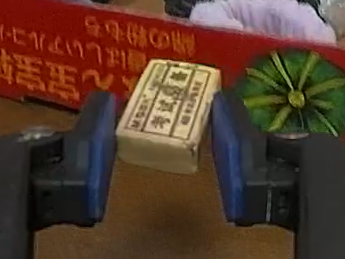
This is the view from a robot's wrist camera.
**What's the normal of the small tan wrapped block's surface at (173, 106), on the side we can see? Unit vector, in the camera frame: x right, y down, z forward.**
(0.02, -0.76, -0.65)

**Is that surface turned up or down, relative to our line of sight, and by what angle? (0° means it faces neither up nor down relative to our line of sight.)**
Up by 52 degrees.

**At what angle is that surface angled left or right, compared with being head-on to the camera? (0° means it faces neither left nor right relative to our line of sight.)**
Right by 2 degrees.

